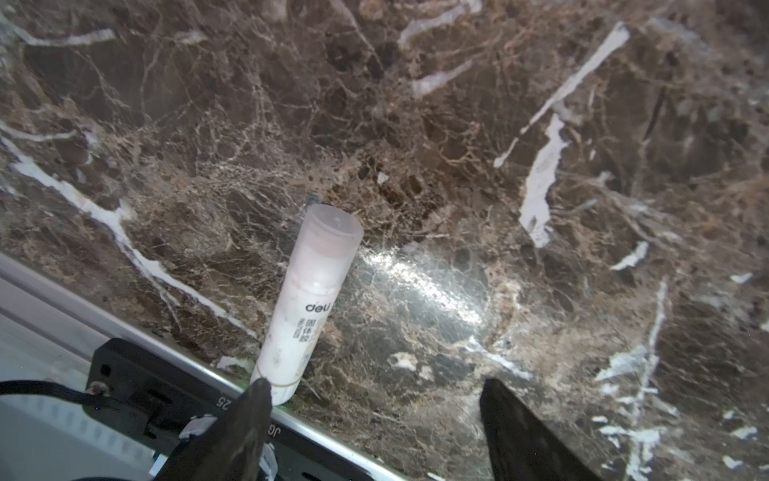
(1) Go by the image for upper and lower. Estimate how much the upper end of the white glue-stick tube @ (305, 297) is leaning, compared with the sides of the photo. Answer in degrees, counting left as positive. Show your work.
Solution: Ends: upper (336, 208); lower (268, 403)
Result: -19
